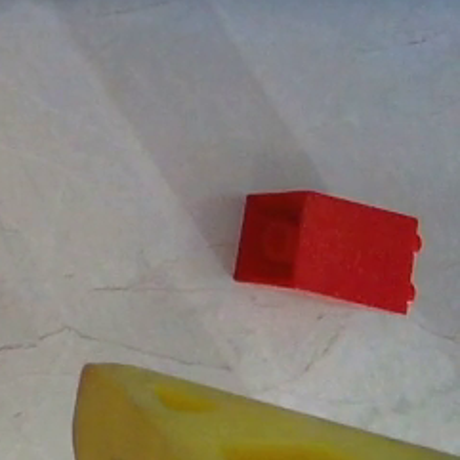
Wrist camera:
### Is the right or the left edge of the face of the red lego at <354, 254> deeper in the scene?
the right edge

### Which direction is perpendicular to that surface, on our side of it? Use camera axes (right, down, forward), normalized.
(0.51, 0.00, -0.86)

